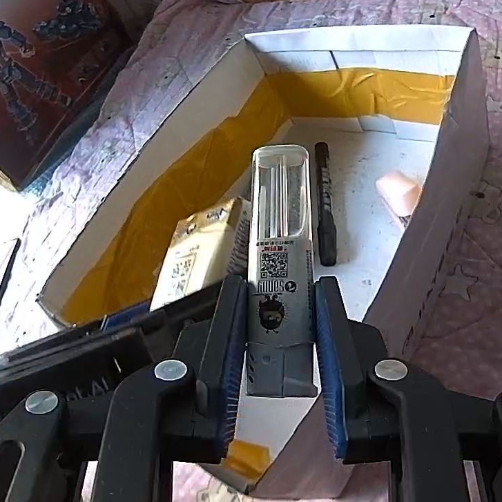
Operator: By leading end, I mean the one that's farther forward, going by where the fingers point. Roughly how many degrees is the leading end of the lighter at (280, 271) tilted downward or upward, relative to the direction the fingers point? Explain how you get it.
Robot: Ends: upper (285, 145); lower (275, 396)
Axis, lower to upper (right, down, forward): (0.07, -0.92, 0.39)
Fingers: (0.06, -0.42, 0.91)
Result: 42° up
